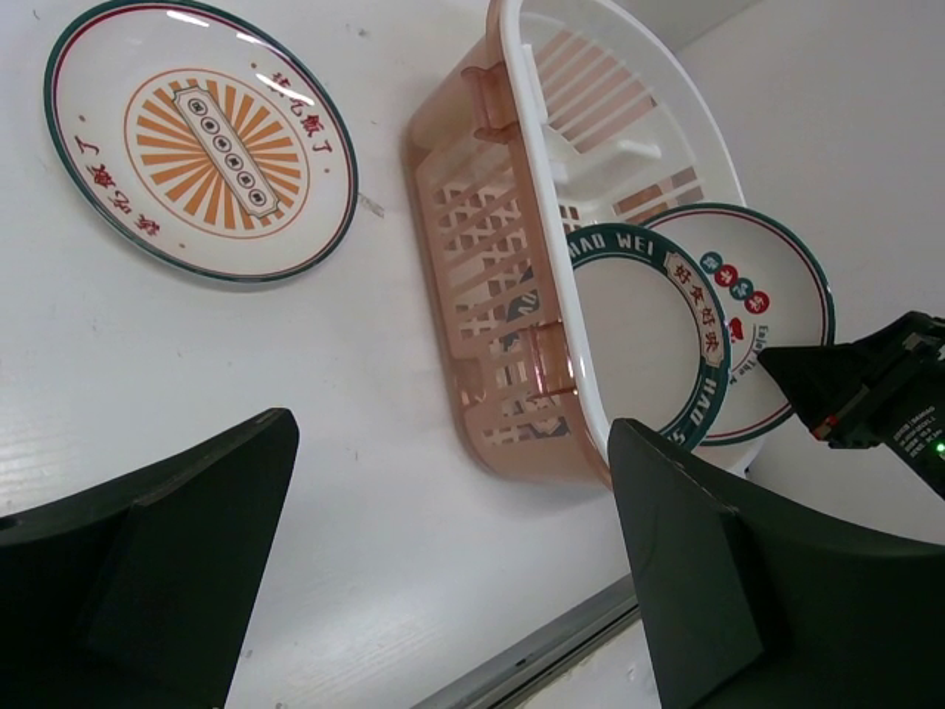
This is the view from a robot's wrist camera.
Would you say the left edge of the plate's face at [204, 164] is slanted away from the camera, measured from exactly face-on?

nope

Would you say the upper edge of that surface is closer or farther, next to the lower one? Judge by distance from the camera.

farther

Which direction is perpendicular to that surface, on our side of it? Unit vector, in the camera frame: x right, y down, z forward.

[0.66, -0.19, -0.73]

